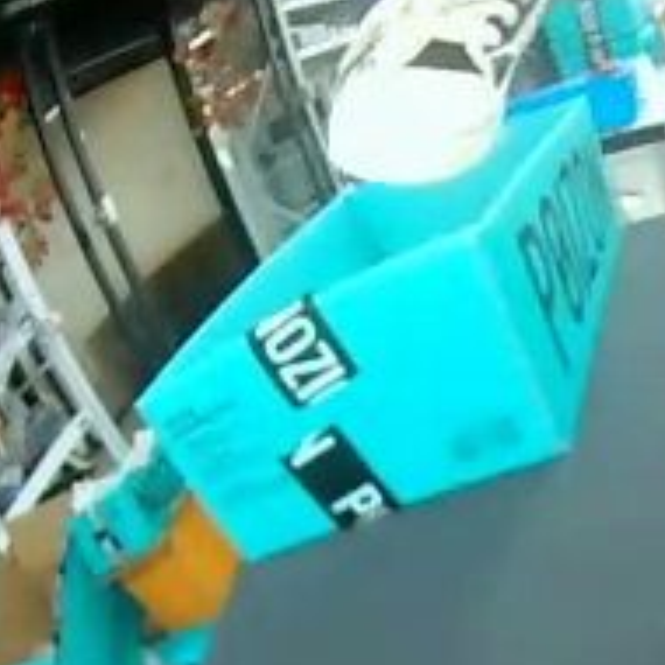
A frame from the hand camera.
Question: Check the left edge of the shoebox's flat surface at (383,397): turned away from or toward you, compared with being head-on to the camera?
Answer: Away

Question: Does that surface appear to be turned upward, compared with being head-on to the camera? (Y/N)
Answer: N

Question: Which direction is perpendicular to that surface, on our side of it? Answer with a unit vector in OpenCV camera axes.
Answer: x=-0.35, y=0.46, z=-0.82

